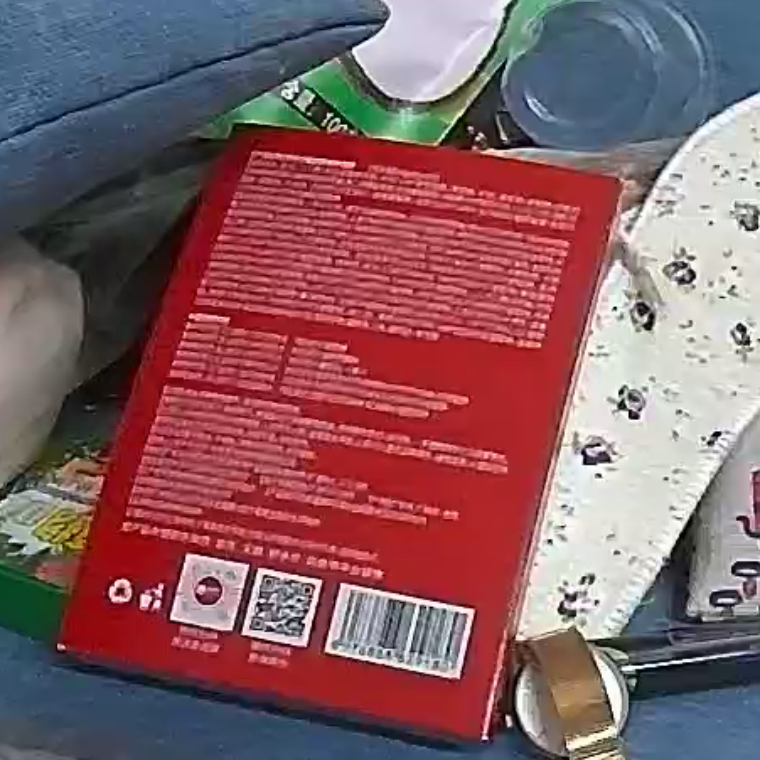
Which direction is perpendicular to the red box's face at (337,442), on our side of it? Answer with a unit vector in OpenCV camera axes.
x=-0.12, y=-0.38, z=-0.92

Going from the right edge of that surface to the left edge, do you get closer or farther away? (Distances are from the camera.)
Farther away

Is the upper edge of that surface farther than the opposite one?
Yes

